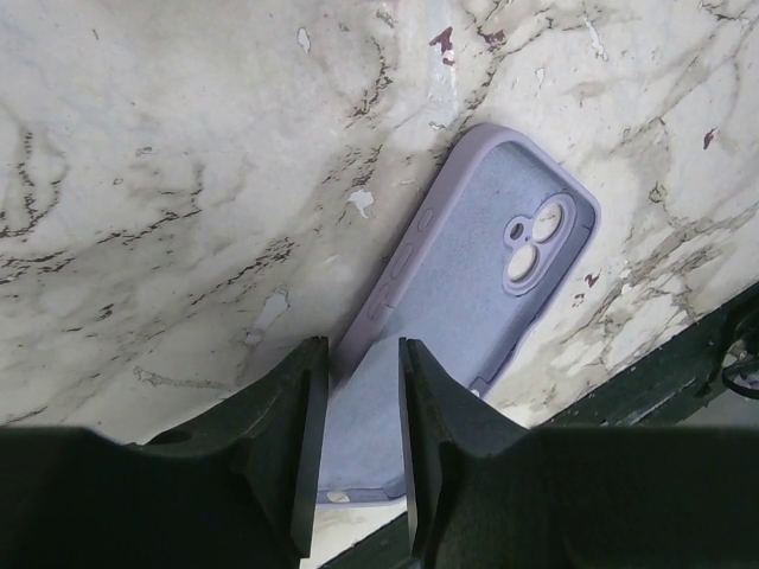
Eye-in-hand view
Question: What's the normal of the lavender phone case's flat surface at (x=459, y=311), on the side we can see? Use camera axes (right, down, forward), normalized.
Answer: x=0.47, y=0.49, z=-0.74

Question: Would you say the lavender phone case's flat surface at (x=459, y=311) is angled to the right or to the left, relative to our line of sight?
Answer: to the right

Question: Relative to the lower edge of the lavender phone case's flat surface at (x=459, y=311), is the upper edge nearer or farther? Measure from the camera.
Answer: nearer

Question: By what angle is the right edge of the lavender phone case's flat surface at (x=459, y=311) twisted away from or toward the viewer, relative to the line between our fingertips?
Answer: away from the viewer by 28 degrees

